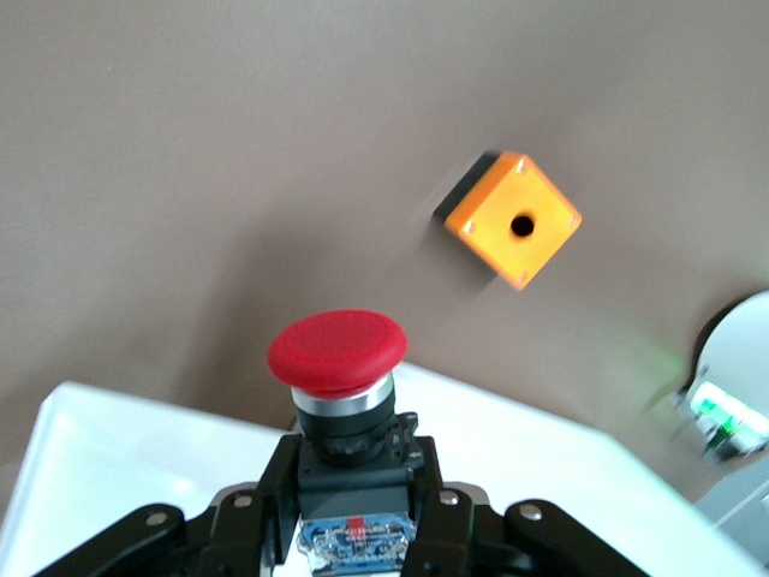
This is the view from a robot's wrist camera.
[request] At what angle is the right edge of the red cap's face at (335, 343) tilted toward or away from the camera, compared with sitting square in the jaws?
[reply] Toward by 3°.
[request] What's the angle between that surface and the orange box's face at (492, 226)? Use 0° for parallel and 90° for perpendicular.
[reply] 83°.
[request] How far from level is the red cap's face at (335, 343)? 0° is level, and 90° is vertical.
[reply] 85°.
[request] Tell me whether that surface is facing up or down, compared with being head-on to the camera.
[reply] Up.
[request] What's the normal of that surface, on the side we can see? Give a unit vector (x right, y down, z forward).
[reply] [-0.06, -0.89, -0.44]
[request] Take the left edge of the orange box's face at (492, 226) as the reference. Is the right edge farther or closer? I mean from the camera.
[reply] Farther.
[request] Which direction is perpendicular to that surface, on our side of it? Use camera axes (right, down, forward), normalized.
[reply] [0.24, 0.31, -0.92]
